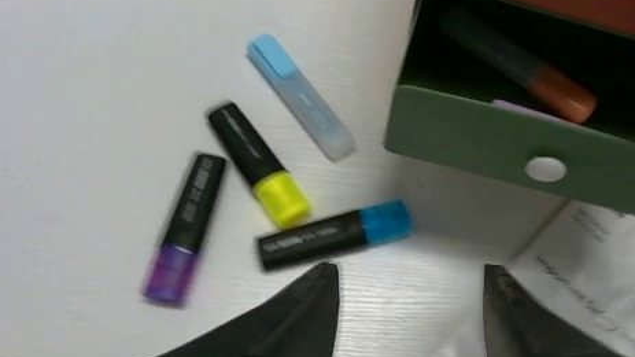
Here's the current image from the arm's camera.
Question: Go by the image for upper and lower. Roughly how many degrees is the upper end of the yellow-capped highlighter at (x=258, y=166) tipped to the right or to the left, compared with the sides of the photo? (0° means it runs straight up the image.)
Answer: Left by 34°

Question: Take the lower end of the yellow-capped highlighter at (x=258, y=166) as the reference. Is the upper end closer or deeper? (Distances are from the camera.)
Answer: Deeper

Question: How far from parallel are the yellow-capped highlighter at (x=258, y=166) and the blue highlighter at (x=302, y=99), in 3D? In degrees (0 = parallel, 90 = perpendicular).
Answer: 7°

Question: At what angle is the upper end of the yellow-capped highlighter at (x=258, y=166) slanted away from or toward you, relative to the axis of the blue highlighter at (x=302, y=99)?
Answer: Away by 7°

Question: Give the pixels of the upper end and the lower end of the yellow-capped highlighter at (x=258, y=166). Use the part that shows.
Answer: (x=217, y=106) and (x=296, y=222)

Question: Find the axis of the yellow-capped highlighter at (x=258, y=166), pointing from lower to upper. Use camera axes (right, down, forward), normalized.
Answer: [-0.53, -0.75, 0.40]

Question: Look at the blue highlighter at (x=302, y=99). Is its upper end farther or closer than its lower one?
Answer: Farther

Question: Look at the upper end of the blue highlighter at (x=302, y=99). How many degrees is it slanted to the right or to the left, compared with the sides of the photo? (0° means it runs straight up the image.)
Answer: Left by 38°

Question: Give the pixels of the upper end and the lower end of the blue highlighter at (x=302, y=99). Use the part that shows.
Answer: (x=255, y=38) and (x=346, y=156)

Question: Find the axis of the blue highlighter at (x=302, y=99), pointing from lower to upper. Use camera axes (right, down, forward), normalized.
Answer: [-0.57, -0.77, 0.29]

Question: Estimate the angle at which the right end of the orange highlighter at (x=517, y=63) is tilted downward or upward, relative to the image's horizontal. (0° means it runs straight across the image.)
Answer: Down by 34°

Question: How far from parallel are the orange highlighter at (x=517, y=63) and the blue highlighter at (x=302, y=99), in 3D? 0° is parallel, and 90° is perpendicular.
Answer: 15°

